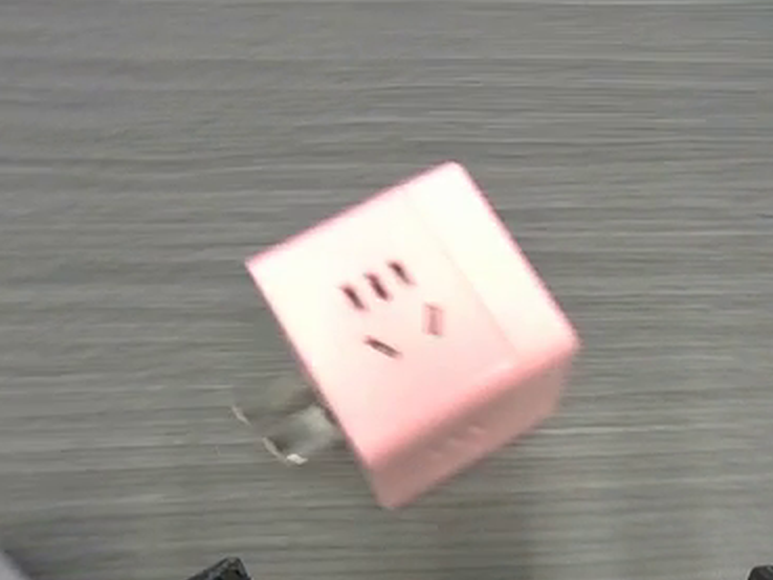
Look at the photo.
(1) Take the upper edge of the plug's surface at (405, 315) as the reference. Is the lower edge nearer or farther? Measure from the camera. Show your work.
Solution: Normal (right, down, forward): (-0.07, -0.43, -0.90)
Result: nearer
